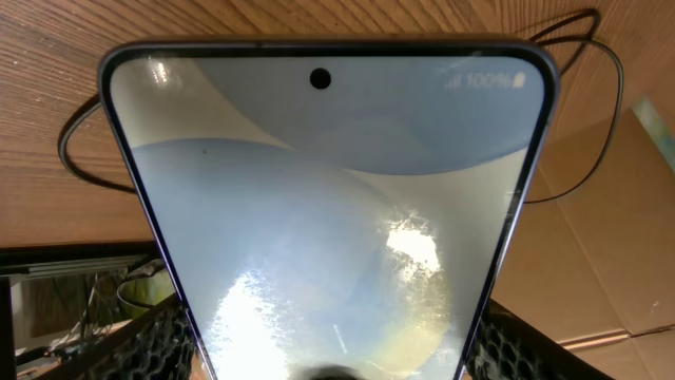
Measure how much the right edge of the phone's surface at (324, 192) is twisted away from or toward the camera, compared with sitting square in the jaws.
Toward the camera by 3°.

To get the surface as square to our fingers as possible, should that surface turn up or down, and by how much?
Turn it up by 6°.

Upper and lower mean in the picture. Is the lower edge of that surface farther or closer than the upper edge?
Farther.

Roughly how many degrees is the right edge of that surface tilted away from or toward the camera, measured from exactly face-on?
Toward the camera by 6°.

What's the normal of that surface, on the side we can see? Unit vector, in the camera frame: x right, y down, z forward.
(-0.06, 0.53, -0.85)

